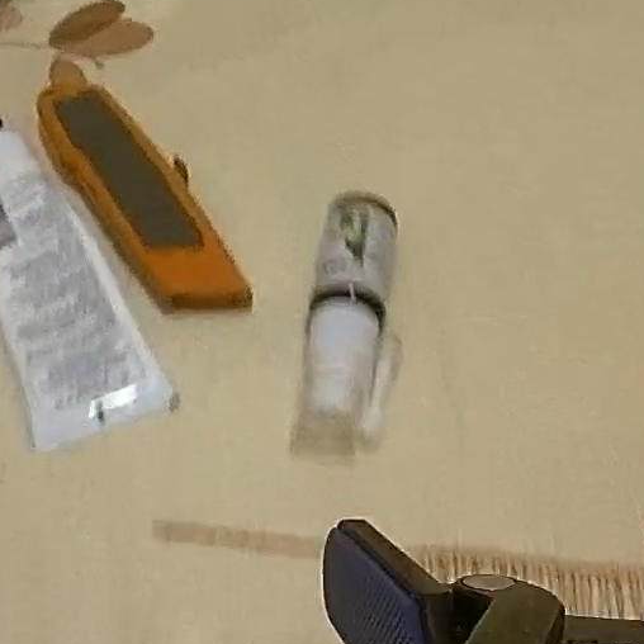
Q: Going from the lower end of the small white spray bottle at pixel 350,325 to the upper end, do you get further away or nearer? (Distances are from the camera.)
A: further away
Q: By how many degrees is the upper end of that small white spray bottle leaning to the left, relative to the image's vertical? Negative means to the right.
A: -6
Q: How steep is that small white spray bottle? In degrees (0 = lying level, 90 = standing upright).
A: 10°
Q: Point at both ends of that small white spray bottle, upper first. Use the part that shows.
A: 364,192 and 334,458
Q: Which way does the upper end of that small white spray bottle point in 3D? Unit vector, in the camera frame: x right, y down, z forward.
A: [0.11, -0.85, 0.51]
